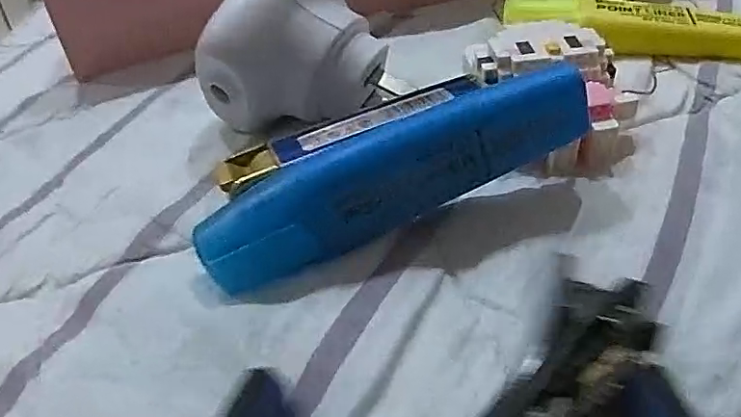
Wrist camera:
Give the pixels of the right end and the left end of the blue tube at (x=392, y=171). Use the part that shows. (x=586, y=85) and (x=201, y=262)
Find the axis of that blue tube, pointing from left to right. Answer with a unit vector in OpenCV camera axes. (0.91, -0.42, 0.00)
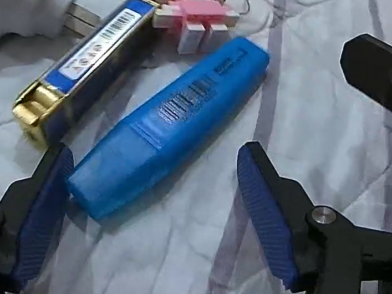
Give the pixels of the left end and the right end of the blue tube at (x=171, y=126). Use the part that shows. (x=80, y=204) and (x=258, y=44)
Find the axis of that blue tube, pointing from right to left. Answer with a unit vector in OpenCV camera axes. (-0.62, 0.63, -0.46)
